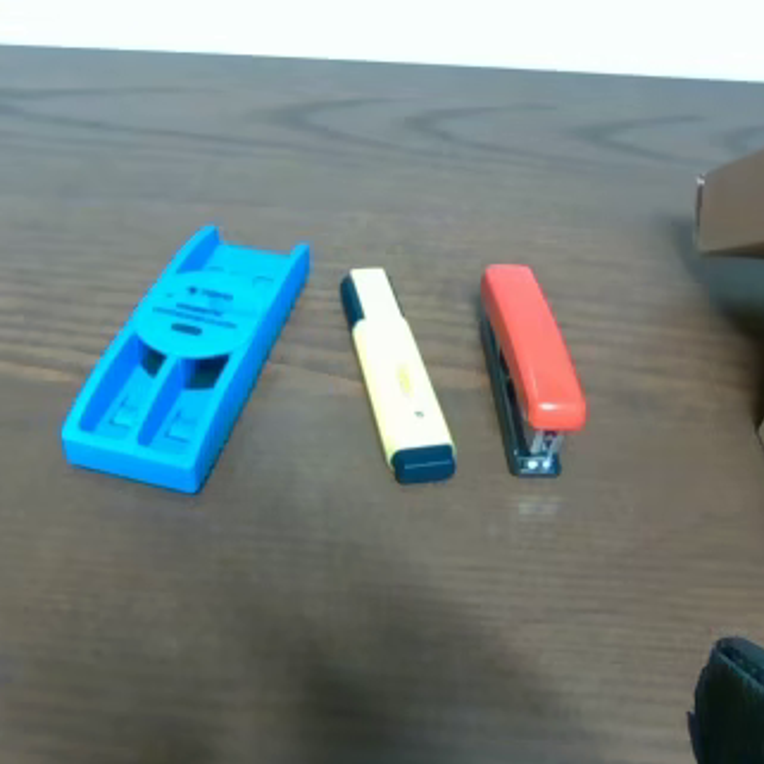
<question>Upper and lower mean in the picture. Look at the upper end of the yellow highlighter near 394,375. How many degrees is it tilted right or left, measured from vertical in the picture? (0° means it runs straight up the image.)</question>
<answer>19° left</answer>
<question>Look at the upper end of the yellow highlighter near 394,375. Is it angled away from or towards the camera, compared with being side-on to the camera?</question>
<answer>Away</answer>
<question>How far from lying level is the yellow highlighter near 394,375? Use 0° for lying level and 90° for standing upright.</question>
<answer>2°</answer>
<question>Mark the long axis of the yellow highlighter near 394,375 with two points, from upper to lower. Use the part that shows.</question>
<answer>358,268 and 430,483</answer>
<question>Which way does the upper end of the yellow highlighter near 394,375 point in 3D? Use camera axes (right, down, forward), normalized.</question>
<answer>[-0.22, -0.71, 0.67]</answer>
